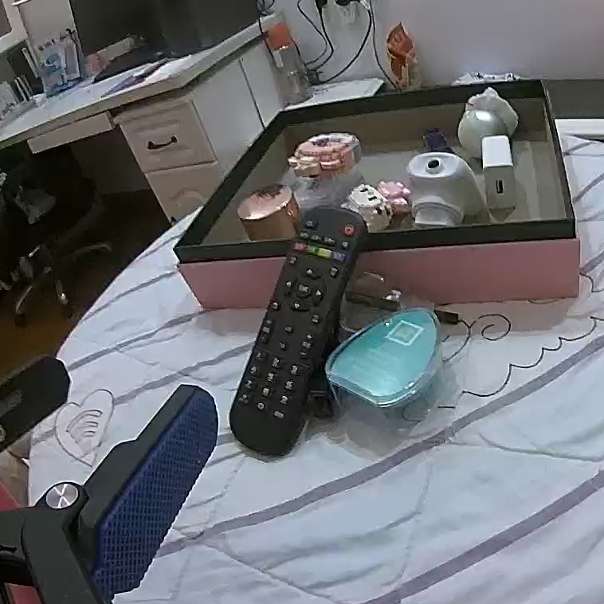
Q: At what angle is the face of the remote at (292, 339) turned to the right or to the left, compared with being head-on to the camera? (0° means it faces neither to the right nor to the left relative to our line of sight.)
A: 30 degrees to the left
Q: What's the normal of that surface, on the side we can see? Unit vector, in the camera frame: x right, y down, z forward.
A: x=-0.47, y=-0.28, z=-0.84
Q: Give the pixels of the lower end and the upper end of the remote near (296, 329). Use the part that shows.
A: (255, 451) and (341, 207)
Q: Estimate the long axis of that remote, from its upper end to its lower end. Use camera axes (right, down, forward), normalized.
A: x=-0.35, y=0.93, z=-0.11
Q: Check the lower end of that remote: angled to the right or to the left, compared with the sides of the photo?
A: to the left
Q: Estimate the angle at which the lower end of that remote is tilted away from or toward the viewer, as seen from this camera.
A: 3 degrees toward the viewer
